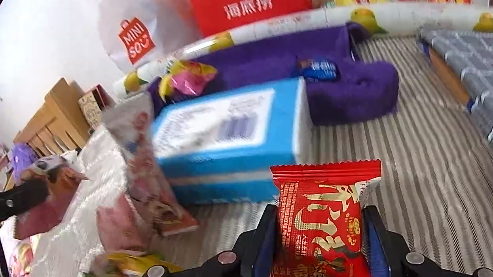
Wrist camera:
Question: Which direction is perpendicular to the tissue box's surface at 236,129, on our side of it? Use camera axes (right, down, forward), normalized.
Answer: [-0.36, -0.68, -0.64]

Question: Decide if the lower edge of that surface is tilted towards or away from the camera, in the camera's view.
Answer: towards

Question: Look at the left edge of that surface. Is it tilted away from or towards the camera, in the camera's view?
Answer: away

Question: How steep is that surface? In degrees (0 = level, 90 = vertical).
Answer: 3 degrees

